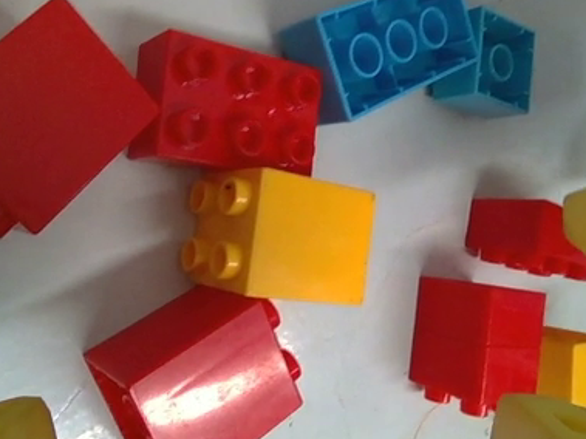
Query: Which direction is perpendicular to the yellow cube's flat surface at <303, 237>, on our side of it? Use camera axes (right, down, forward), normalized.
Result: [0.59, 0.03, -0.81]
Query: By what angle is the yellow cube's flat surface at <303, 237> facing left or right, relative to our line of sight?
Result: 37 degrees right
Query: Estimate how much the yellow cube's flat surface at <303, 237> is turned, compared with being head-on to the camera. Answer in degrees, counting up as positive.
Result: -4
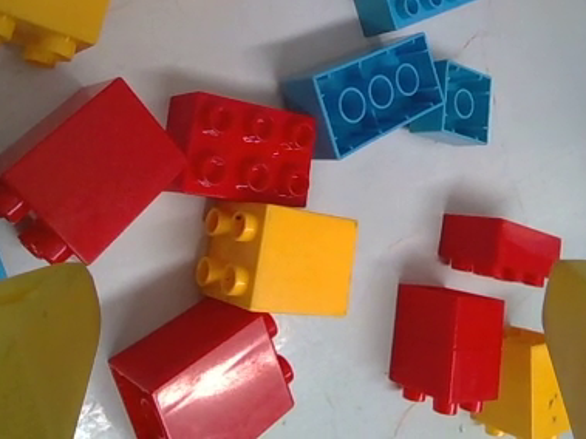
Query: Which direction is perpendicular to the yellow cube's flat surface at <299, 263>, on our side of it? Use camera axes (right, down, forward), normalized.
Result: [0.59, 0.08, -0.80]
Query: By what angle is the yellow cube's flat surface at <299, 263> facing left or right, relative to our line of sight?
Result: 37 degrees right
